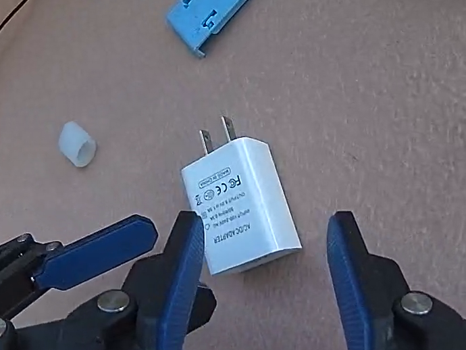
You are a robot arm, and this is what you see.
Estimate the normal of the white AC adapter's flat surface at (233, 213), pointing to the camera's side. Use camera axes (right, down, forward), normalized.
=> (-0.56, -0.12, -0.82)
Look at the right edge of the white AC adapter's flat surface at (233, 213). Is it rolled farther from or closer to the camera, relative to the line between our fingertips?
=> Closer.
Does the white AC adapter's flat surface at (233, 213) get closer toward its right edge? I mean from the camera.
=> Yes.
